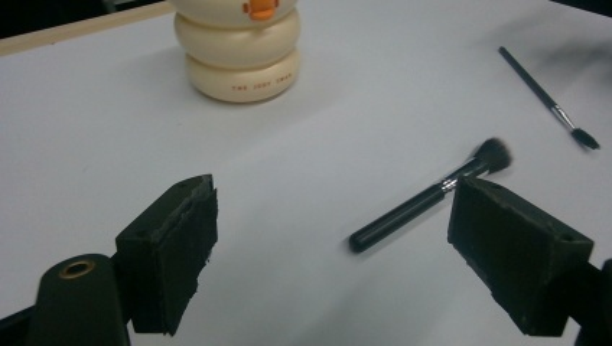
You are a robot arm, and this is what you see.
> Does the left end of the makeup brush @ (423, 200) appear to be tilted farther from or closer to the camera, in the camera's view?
Closer.
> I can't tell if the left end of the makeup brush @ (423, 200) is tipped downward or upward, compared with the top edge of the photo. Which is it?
Down.
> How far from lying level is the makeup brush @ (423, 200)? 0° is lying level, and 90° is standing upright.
1°.
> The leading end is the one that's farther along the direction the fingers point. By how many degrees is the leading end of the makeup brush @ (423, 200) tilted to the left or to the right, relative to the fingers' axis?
59° right.
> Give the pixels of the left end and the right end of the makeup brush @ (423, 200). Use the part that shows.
(350, 248) and (505, 146)
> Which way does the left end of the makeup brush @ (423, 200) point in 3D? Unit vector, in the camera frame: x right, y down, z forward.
x=-0.83, y=0.41, z=-0.38
